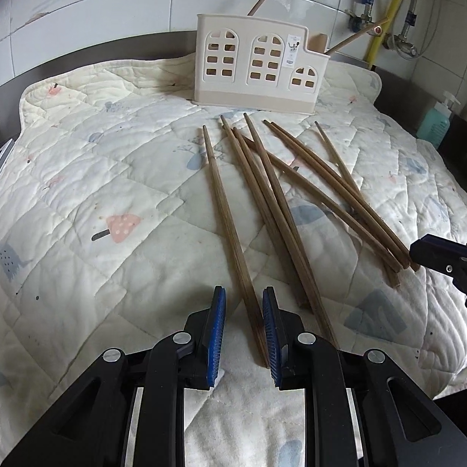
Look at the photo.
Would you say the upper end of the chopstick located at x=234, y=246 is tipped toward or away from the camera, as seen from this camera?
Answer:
Away from the camera.
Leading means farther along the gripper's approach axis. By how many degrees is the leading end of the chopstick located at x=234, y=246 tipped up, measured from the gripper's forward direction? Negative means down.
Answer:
39
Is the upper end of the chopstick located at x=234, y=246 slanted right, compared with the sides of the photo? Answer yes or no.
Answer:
No.
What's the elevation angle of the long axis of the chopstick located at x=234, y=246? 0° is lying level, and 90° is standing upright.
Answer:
0 deg.
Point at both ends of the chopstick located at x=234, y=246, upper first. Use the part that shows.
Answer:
x=202, y=126 and x=269, y=366
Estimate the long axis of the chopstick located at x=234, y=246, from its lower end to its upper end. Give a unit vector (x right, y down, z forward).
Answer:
[-0.22, -0.79, 0.58]
